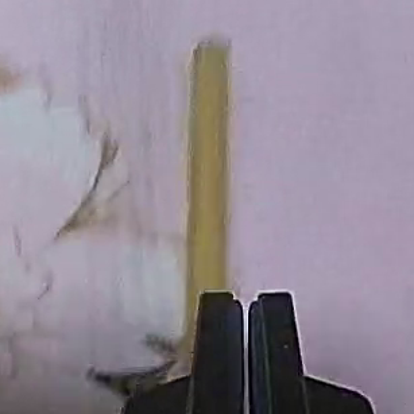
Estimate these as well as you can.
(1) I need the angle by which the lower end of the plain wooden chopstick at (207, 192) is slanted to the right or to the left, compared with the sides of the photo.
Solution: left by 1 deg
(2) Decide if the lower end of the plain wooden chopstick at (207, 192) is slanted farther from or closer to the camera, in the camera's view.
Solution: closer
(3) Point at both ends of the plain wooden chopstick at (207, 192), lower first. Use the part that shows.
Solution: (203, 344) and (211, 40)
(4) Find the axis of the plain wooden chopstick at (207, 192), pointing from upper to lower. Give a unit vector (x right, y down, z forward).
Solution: (-0.02, 0.91, -0.42)
